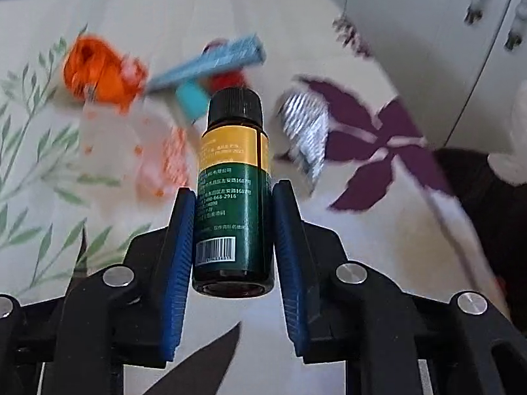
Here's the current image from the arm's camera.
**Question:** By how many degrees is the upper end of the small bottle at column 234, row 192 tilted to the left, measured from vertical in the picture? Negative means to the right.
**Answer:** 2

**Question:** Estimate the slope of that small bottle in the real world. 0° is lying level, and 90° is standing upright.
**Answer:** 8°.

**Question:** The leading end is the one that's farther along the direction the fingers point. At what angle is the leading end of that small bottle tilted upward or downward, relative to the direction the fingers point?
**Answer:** Up by 33°.

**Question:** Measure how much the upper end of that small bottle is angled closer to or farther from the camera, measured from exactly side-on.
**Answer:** Farther by 30°.

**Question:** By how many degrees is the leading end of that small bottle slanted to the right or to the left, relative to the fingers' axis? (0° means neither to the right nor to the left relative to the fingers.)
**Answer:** Left by 2°.

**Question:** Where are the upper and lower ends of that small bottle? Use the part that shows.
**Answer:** column 231, row 87 and column 238, row 297

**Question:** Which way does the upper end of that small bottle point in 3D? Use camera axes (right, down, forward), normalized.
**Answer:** x=-0.07, y=-0.89, z=0.46

